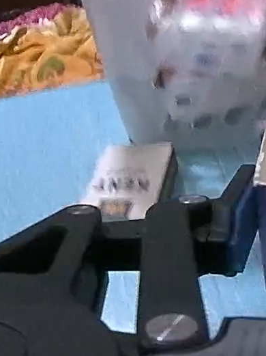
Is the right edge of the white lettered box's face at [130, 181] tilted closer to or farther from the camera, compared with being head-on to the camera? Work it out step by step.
Normal (right, down, forward): [-0.19, -0.80, -0.58]
Result: Closer.
